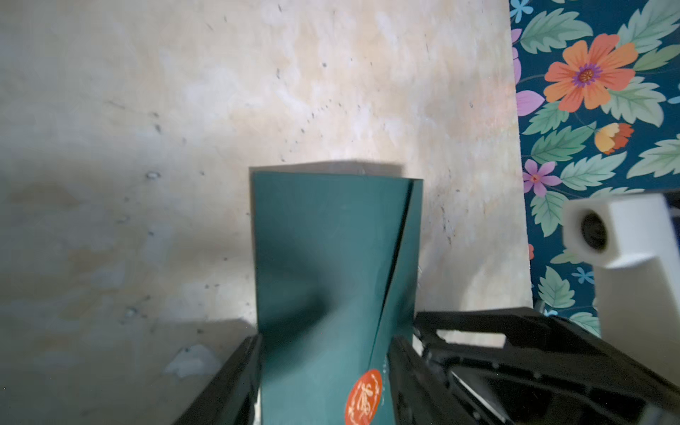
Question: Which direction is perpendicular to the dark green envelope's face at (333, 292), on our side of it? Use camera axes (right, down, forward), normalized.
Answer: x=0.62, y=-0.02, z=-0.79

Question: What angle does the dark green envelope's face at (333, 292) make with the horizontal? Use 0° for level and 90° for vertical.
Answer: 3 degrees

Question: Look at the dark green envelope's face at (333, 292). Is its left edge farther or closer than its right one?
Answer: Closer

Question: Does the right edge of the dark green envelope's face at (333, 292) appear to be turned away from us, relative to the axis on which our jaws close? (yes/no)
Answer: Yes

